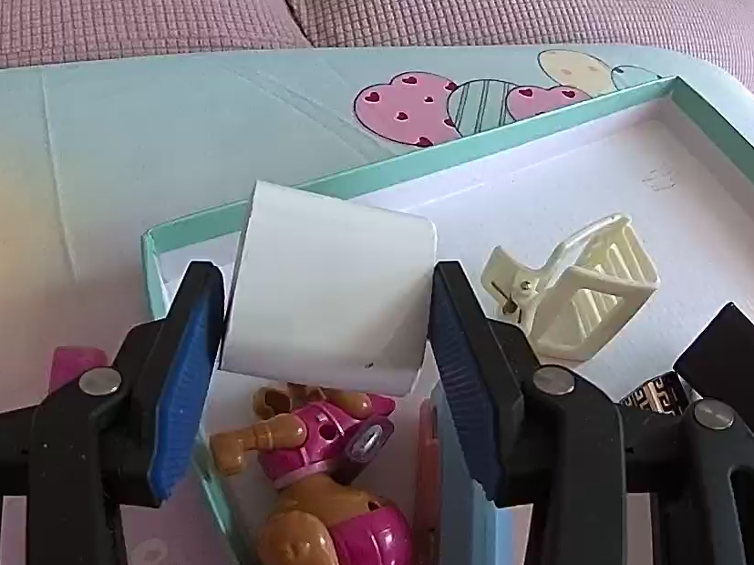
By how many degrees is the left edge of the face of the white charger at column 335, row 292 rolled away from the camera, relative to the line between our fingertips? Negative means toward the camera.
-11
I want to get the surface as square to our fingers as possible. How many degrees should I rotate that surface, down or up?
turn it down by 36 deg
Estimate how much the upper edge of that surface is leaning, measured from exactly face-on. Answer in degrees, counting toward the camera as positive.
-5
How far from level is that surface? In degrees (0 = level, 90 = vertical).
26 deg
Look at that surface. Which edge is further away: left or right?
right
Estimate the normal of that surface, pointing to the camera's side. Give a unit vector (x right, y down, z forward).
x=0.30, y=-0.10, z=-0.95
